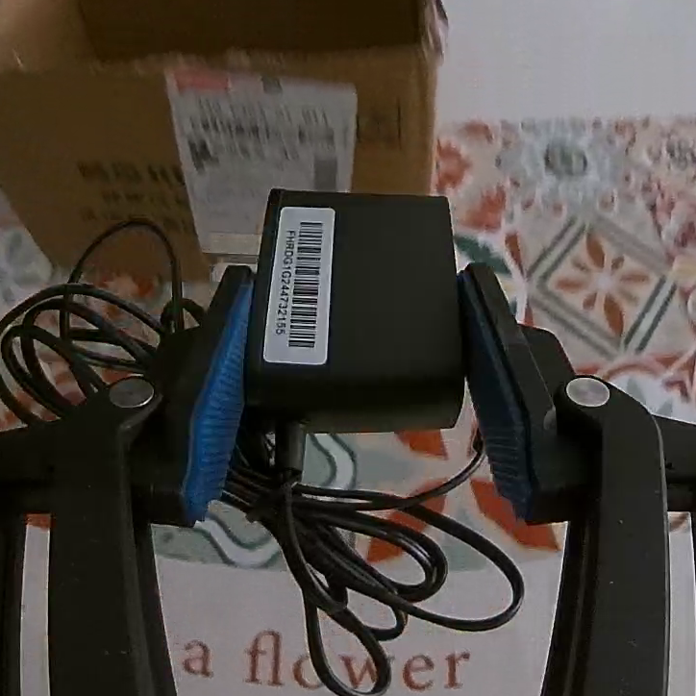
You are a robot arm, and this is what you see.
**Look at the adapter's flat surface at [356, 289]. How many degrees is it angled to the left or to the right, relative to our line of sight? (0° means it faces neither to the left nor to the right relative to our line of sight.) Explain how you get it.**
Normal (right, down, forward): x=0.06, y=-0.44, z=-0.90
Result: 5° to the right

